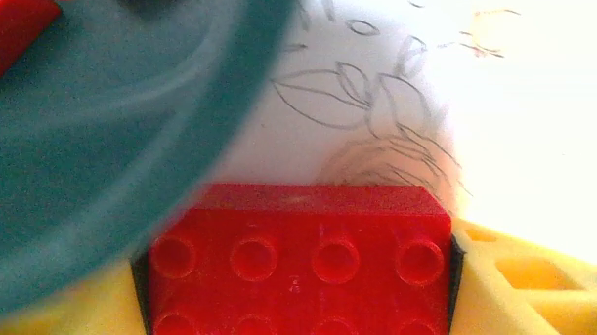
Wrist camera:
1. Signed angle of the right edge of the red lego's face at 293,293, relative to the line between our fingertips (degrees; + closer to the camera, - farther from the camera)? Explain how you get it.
Normal (right, down, forward): [0.01, 0.17, -0.99]
Line between the fingertips: [1.00, -0.02, 0.01]
Result: 0
